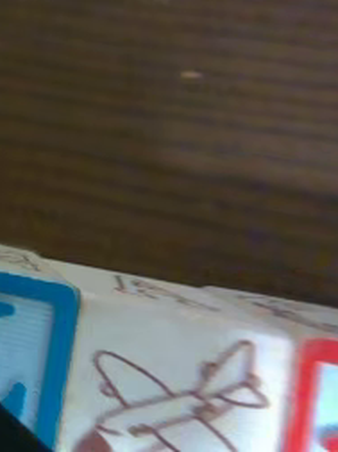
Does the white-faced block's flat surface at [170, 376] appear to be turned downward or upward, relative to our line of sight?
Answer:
Down.
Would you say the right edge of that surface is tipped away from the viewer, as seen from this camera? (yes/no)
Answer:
Yes.
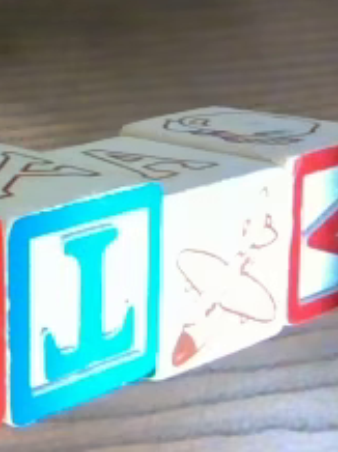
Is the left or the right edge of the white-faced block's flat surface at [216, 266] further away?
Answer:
Right.
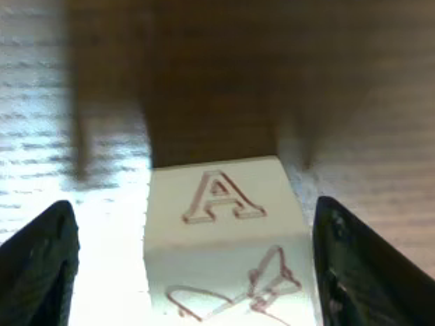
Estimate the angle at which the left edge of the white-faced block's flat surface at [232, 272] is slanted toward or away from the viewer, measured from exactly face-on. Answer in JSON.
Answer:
{"direction": "toward", "degrees": 7}
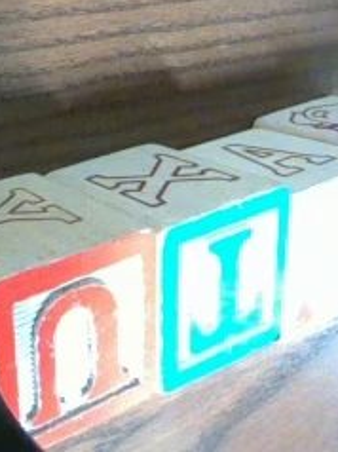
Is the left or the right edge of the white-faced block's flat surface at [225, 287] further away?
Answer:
Right.
